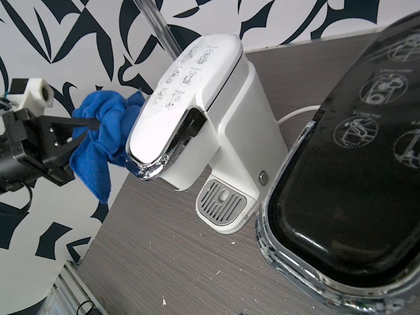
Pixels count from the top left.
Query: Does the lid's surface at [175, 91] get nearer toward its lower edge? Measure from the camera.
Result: Yes.
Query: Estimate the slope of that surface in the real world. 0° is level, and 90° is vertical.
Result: 4 deg.
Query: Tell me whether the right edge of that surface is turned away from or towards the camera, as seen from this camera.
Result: Towards.
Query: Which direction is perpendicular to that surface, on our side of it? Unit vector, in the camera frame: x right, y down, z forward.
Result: x=-0.42, y=-0.51, z=-0.75
